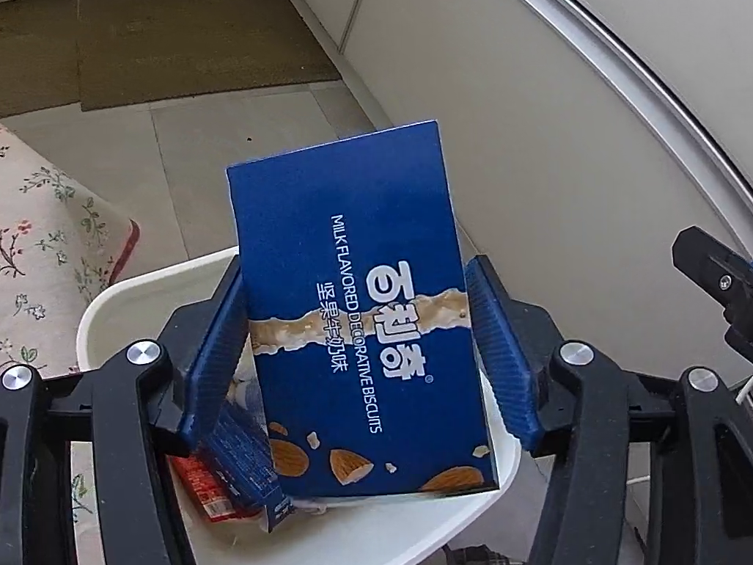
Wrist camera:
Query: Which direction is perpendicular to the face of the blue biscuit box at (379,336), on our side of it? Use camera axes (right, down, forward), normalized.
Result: x=-0.14, y=-0.12, z=-0.98
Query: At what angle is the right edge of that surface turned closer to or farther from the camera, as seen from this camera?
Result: 7° closer to the camera
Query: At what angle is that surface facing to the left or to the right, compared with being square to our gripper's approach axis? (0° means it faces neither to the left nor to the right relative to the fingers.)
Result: 13° to the left
